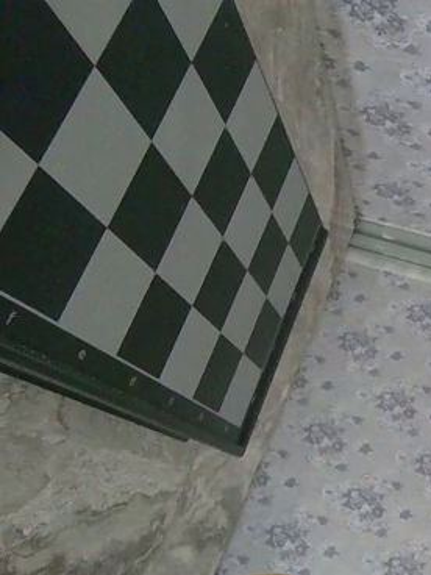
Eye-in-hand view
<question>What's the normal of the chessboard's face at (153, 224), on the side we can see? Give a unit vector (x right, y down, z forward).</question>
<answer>x=0.87, y=0.24, z=-0.44</answer>
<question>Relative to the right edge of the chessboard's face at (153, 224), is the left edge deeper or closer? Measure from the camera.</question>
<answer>closer</answer>
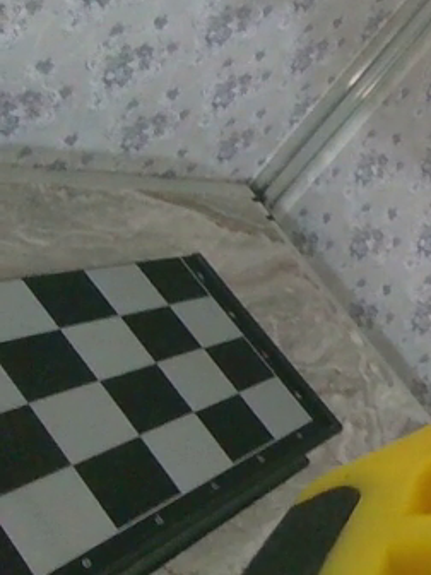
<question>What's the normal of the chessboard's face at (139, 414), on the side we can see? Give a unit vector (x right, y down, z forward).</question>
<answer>x=0.52, y=-0.66, z=-0.55</answer>
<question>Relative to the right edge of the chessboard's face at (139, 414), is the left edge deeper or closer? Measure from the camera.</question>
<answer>closer</answer>
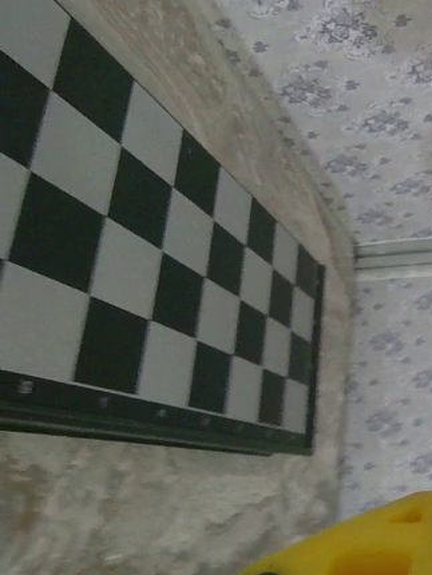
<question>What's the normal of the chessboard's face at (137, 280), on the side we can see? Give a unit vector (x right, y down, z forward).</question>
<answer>x=0.83, y=-0.08, z=-0.55</answer>
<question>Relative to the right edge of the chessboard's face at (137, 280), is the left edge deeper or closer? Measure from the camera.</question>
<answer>closer</answer>
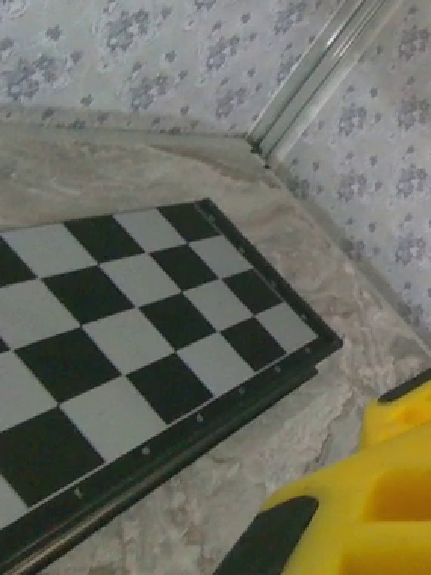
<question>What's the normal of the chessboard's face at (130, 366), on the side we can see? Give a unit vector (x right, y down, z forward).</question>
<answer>x=0.46, y=-0.65, z=-0.61</answer>
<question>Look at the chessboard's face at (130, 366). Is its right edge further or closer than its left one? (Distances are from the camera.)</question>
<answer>further</answer>
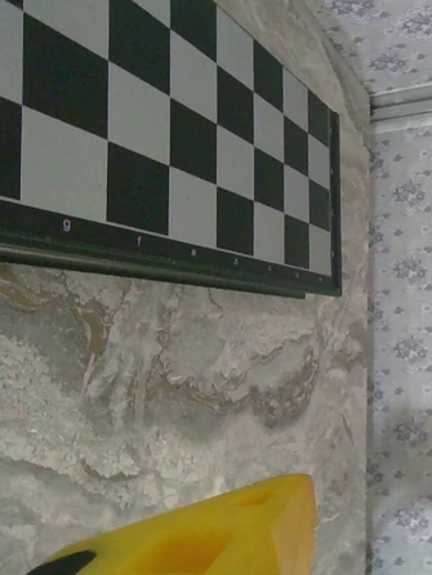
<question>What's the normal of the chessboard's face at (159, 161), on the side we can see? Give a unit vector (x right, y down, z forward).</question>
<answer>x=0.78, y=-0.06, z=-0.62</answer>
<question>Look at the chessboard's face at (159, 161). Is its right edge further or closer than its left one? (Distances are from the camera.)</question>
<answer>further</answer>
